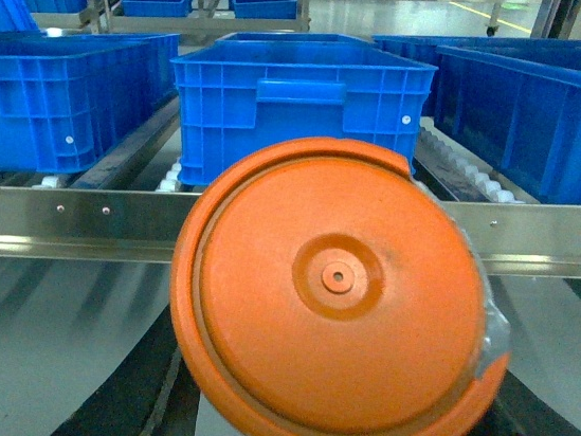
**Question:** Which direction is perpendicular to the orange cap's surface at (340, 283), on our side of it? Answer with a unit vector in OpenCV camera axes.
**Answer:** [0.09, -0.04, -1.00]

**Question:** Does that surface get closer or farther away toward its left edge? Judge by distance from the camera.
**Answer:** Closer

